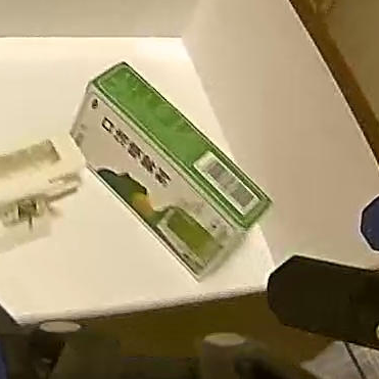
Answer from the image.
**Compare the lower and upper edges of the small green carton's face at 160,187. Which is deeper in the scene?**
lower

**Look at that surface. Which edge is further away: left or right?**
left

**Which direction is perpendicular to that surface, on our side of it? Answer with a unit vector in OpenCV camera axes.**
x=-0.55, y=0.49, z=-0.68

